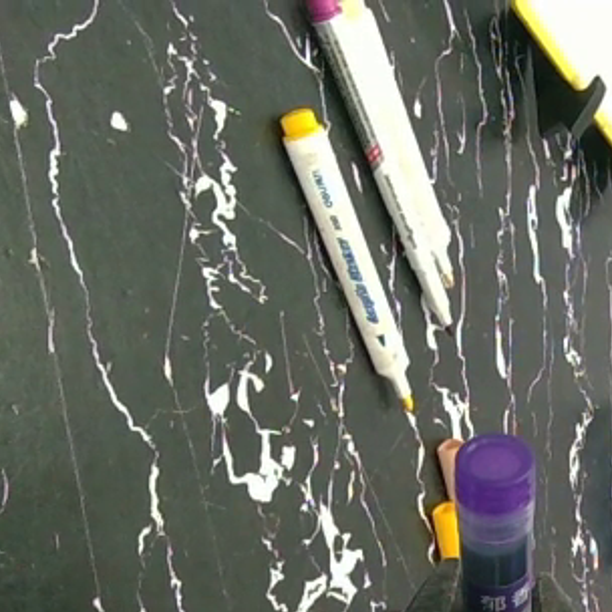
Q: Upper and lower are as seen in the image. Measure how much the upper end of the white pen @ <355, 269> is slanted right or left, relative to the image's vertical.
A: 21° left
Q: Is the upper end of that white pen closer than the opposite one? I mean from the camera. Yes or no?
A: yes
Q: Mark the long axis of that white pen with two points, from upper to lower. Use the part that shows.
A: <294, 111> and <410, 412>
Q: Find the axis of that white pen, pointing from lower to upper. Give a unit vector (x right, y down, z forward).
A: [-0.36, -0.87, -0.34]
